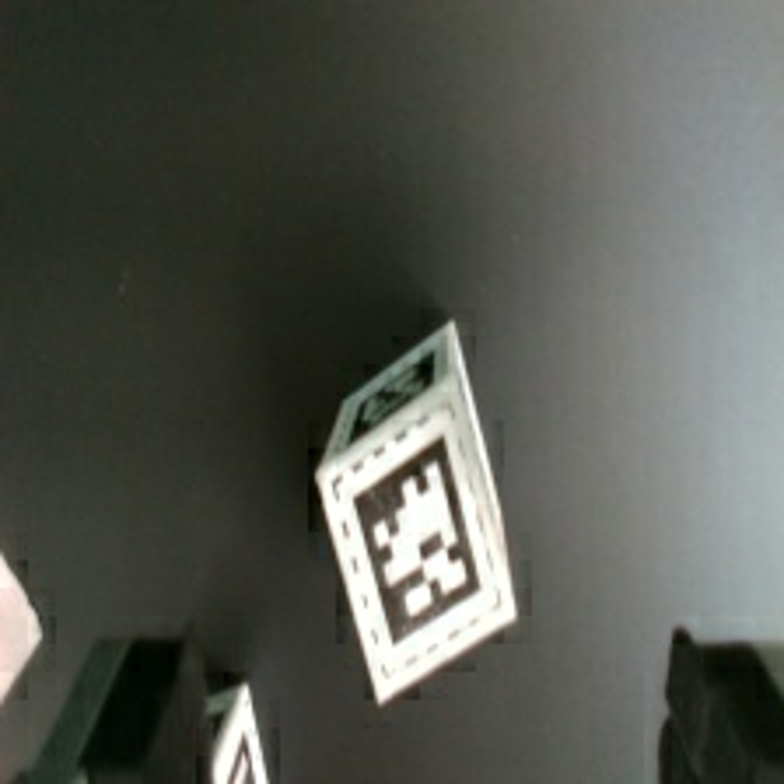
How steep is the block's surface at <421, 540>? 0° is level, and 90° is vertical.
1°.
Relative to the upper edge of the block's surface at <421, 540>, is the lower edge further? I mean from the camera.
Yes.
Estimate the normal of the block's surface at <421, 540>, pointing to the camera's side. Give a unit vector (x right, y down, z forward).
[-0.11, 0.25, -0.96]
